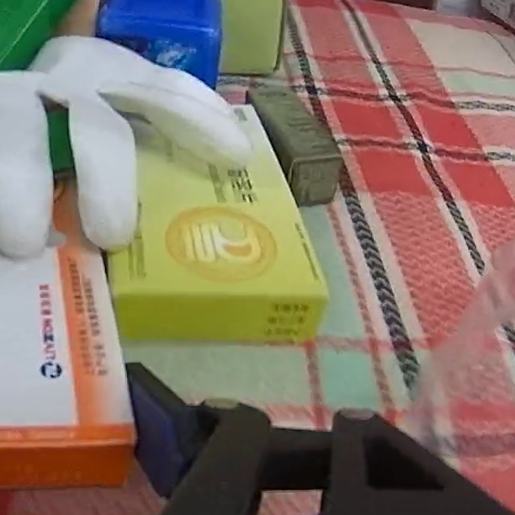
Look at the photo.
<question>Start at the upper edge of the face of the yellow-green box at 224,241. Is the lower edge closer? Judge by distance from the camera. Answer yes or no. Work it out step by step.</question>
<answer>Normal (right, down, forward): x=0.20, y=-0.75, z=-0.63
Result: yes</answer>
